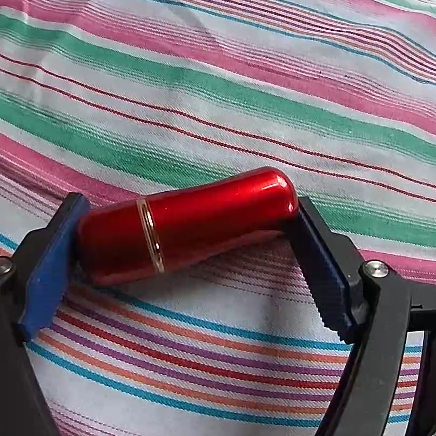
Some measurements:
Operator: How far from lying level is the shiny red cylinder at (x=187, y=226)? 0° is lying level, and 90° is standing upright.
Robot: 3 degrees
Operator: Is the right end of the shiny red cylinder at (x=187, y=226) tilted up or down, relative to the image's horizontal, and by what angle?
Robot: up by 17 degrees
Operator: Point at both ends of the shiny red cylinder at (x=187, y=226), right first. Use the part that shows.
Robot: (x=294, y=190) and (x=78, y=254)
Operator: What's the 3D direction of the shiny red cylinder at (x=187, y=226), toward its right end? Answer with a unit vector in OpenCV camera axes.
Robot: [0.94, -0.30, 0.17]
